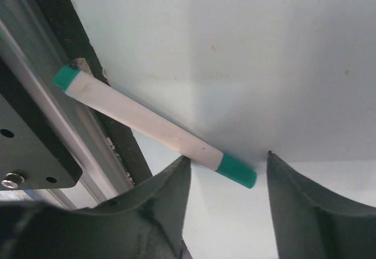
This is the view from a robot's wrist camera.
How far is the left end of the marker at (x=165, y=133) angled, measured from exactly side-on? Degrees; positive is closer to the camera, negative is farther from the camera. 12
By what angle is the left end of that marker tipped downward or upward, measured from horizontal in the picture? up by 29 degrees
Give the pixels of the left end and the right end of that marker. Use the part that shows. (x=56, y=73) and (x=255, y=181)
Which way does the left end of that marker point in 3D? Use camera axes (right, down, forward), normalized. x=-0.84, y=-0.49, z=-0.25
